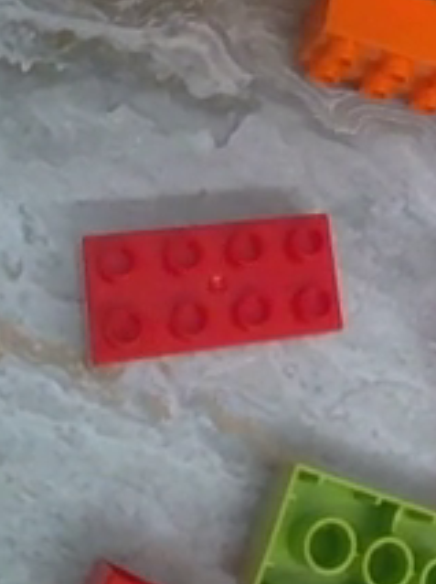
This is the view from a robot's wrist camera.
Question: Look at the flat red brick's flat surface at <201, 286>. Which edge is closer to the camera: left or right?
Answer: the left edge

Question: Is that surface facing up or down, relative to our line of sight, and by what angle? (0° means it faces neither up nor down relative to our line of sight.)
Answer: up by 6 degrees

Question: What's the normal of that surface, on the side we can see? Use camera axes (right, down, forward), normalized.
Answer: (0.17, -0.09, -0.98)

